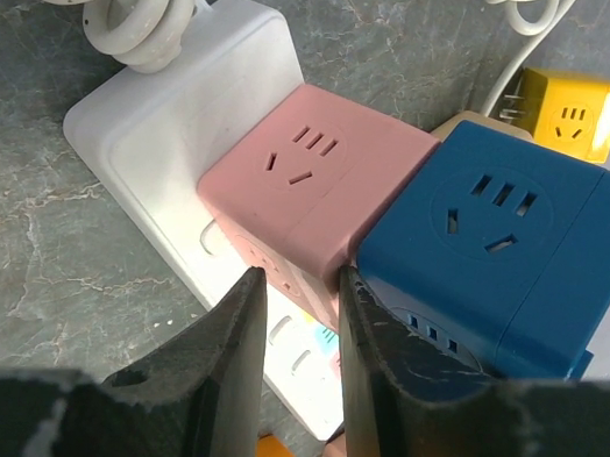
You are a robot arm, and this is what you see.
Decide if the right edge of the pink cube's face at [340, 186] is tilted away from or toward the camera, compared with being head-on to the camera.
Toward the camera

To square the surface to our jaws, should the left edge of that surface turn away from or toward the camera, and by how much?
Turn it toward the camera by 13°

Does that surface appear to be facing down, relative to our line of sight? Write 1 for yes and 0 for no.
0

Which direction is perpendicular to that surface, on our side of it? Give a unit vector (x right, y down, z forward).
(-0.23, -0.52, -0.82)

